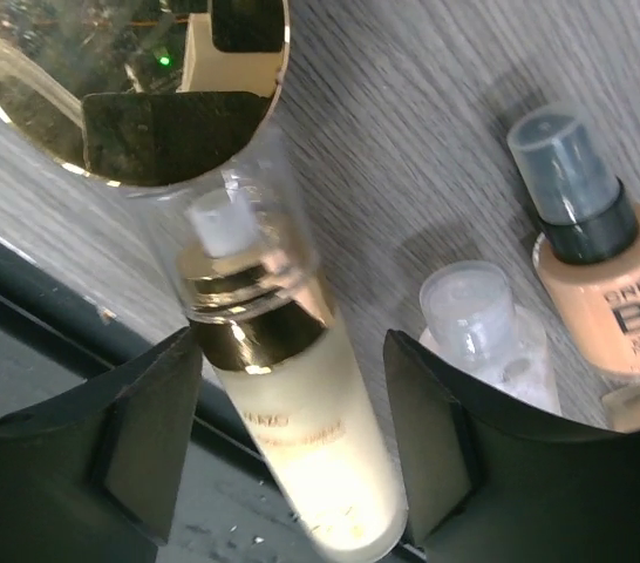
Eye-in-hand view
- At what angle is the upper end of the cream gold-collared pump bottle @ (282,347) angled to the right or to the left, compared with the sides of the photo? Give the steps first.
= Ends: upper (200,153); lower (374,561)
Result: 23° left.
